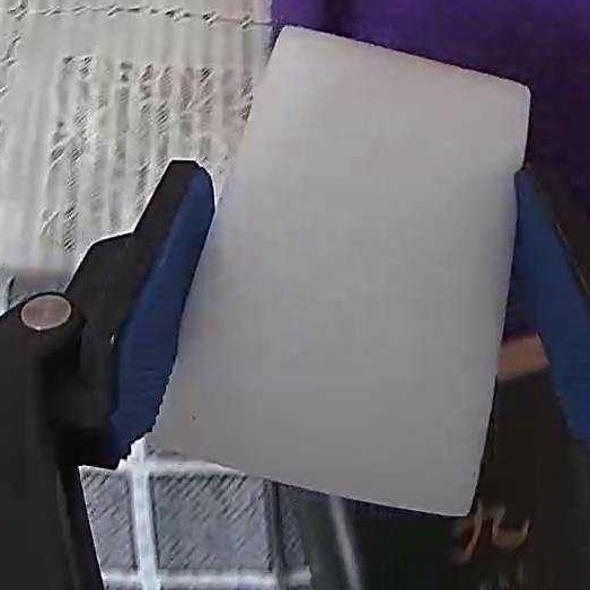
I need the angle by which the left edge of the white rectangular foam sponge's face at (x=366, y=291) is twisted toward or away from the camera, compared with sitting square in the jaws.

toward by 6 degrees

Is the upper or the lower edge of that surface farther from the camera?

upper

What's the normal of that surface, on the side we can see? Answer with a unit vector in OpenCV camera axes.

x=0.04, y=-0.14, z=-0.99

